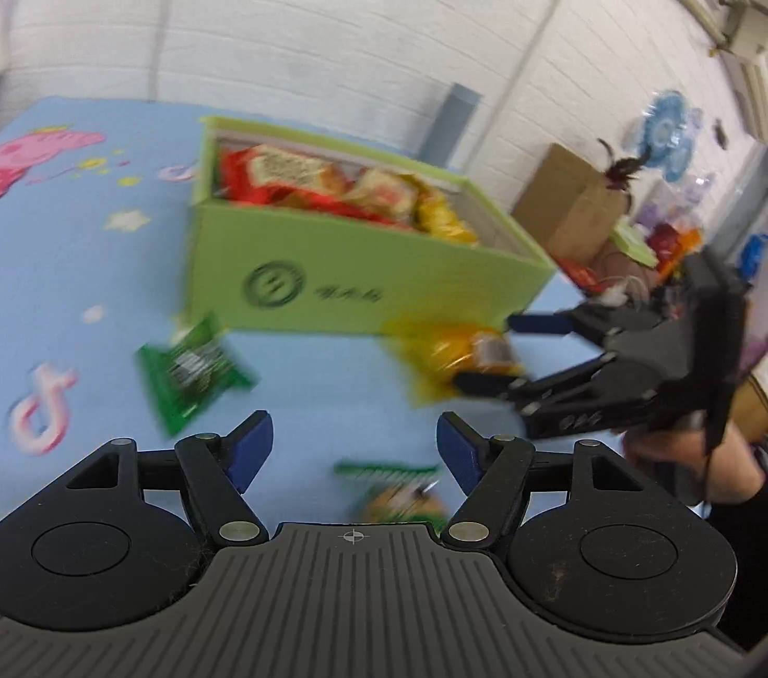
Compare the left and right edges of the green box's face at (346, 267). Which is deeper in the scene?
right

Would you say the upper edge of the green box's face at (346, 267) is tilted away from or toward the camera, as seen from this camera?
toward

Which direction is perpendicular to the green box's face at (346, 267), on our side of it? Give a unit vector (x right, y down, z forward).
(0.33, 0.74, -0.59)

